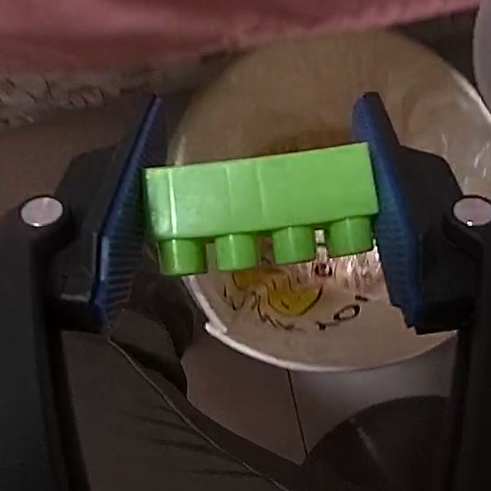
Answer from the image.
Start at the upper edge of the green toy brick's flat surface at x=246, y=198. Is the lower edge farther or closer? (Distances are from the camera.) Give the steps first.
Normal (right, down, forward): [-0.05, -0.07, -1.00]
Result: closer
